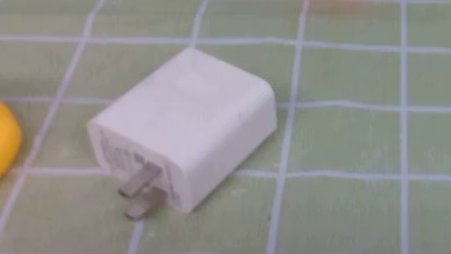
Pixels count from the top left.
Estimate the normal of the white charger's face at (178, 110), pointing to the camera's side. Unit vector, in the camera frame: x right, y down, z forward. (-0.08, -0.72, -0.69)
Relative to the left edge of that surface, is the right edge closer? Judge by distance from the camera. yes
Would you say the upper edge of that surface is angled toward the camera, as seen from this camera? no
